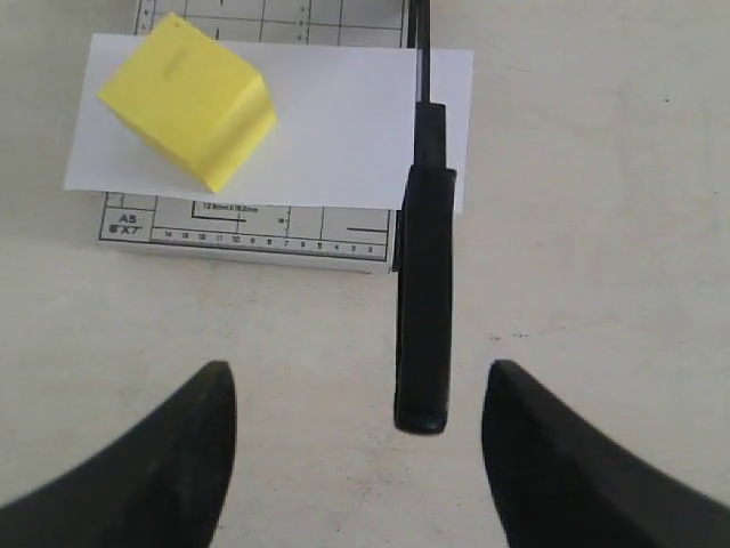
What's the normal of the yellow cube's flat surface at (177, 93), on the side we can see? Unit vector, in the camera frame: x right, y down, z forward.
(0.00, -0.18, -0.98)

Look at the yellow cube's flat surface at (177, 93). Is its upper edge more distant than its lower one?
Yep.

